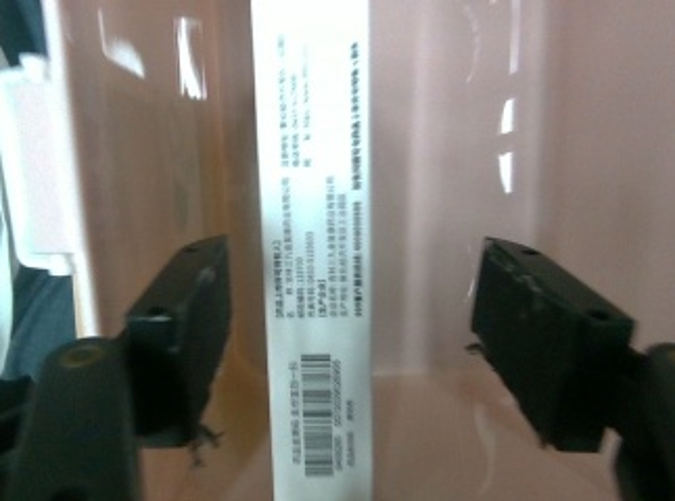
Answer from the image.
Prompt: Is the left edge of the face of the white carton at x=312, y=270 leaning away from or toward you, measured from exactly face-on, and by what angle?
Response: 0 degrees.

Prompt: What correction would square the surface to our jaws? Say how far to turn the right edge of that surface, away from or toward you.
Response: 0 degrees.

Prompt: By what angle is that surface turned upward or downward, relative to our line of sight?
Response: Downward by 12 degrees.

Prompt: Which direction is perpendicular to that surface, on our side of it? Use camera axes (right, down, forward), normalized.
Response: [0.06, 0.17, -0.98]

